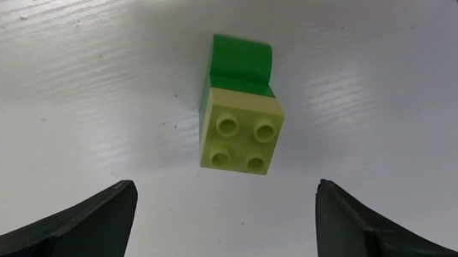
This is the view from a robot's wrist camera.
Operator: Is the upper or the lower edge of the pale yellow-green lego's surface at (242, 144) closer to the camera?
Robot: the upper edge
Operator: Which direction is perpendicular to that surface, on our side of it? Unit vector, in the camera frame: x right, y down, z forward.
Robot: [0.06, 0.42, -0.91]
